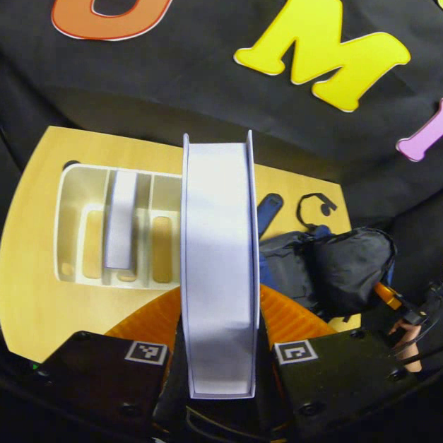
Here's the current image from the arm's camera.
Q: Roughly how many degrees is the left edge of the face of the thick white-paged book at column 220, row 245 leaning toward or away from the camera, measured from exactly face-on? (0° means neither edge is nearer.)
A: 1° toward the camera
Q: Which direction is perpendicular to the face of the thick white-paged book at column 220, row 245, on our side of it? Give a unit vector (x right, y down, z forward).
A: (0.03, -0.15, -0.99)
